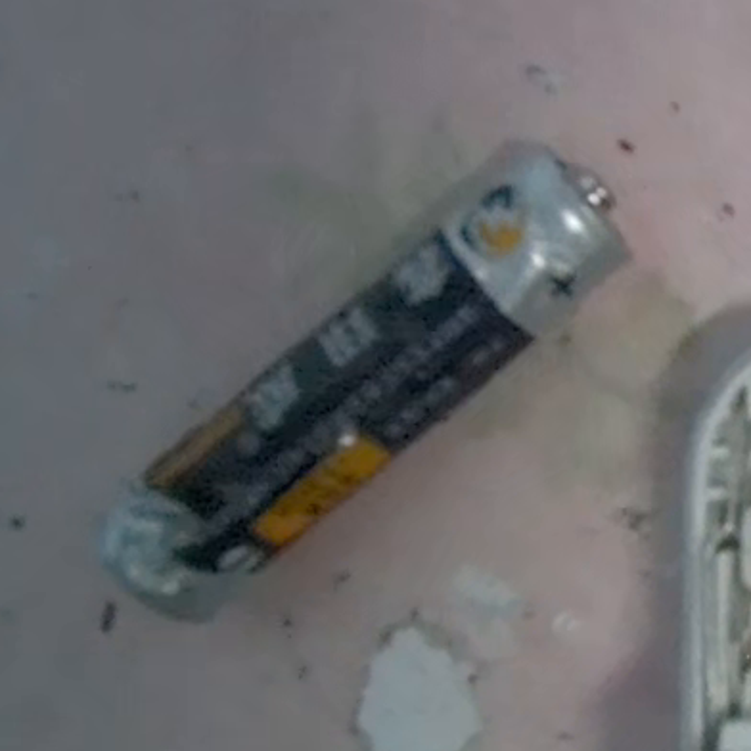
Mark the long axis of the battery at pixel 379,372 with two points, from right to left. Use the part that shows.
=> 600,180 and 129,589
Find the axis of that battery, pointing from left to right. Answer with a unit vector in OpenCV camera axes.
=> x=0.72, y=-0.65, z=-0.24
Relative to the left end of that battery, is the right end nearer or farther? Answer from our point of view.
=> Nearer
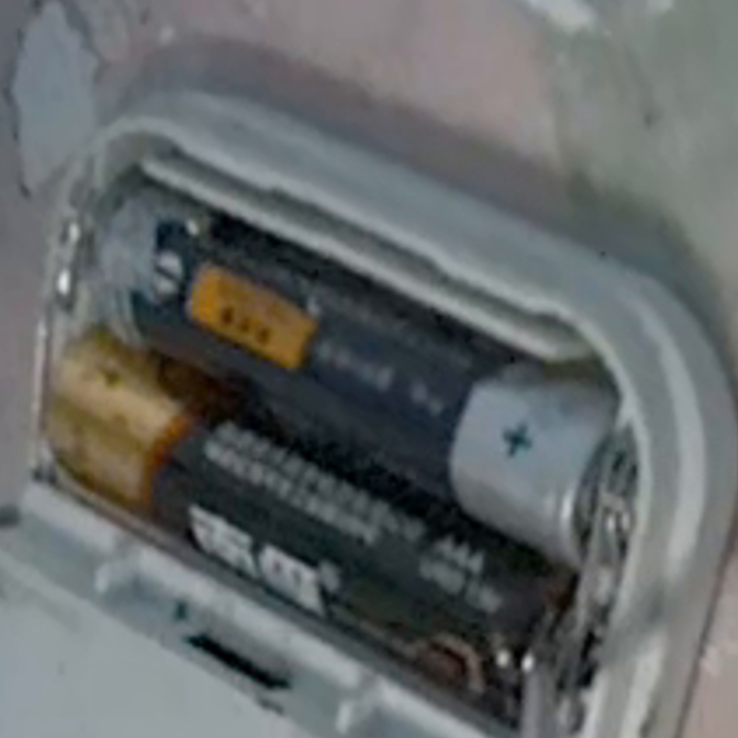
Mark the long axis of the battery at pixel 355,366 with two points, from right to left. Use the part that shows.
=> 606,494 and 94,233
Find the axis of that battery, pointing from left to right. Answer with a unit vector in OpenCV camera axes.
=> x=0.72, y=0.33, z=-0.61
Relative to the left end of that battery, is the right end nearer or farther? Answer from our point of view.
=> Nearer
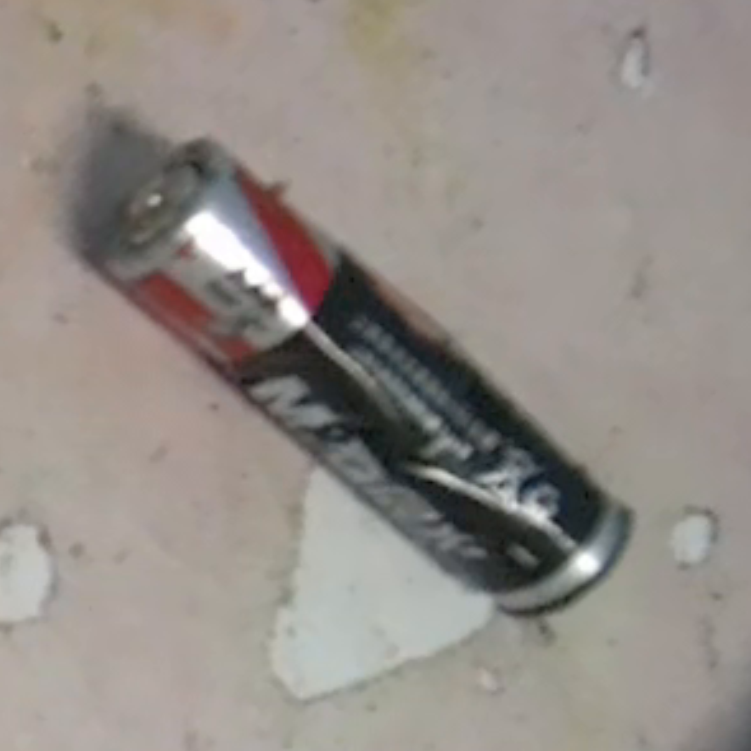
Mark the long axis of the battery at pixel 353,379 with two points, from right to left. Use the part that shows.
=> 585,591 and 140,185
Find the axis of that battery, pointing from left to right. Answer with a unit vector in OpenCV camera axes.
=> x=0.61, y=0.60, z=0.52
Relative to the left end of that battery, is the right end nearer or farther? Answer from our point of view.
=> Farther
